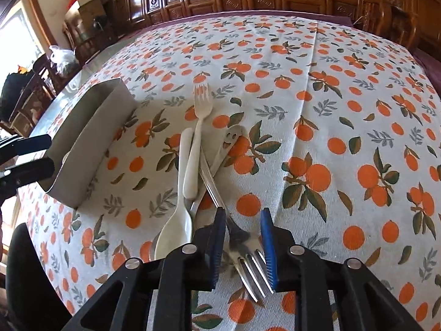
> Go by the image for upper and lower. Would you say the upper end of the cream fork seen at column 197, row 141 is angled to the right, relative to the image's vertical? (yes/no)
yes
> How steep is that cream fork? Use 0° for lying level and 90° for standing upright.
6 degrees
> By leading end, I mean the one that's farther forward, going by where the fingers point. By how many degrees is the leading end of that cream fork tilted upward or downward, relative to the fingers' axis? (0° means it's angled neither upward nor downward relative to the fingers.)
39 degrees up
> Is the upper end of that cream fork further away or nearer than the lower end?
further away
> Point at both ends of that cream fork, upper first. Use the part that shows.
column 208, row 83 and column 189, row 200
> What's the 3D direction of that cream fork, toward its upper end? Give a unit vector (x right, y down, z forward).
(0.03, -0.80, 0.60)
